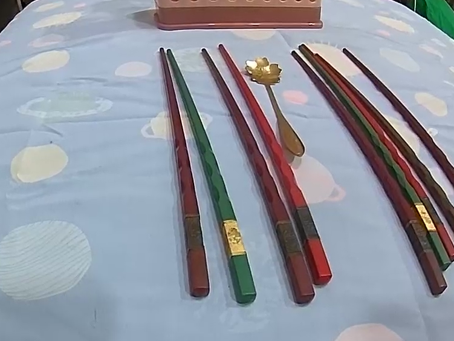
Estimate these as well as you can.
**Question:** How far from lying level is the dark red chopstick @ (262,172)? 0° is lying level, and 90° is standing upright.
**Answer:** 1°.

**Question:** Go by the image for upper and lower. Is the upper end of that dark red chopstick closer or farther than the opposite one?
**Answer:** Farther.

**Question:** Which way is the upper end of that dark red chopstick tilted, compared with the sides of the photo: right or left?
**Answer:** Left.

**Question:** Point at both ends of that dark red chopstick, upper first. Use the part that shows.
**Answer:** (202,49) and (307,303)

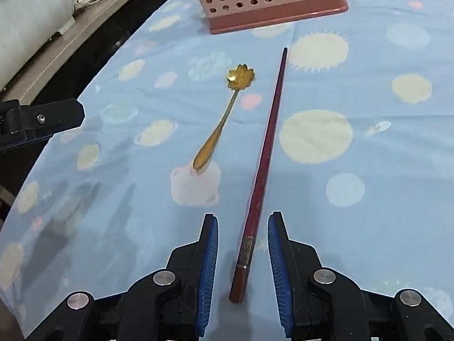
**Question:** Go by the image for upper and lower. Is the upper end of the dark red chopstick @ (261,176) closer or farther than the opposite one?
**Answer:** Farther.

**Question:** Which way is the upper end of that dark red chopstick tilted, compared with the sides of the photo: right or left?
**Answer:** Right.

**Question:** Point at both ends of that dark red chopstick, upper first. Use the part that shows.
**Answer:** (285,48) and (234,303)

